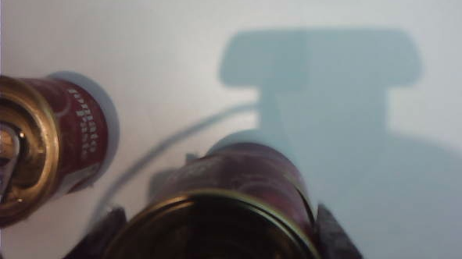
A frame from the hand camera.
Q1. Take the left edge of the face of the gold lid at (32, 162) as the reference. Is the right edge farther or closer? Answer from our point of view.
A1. Closer.

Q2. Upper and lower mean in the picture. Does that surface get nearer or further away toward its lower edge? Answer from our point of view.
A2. Further away.

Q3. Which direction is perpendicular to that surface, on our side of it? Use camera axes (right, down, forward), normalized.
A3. (-0.13, 0.10, -0.99)

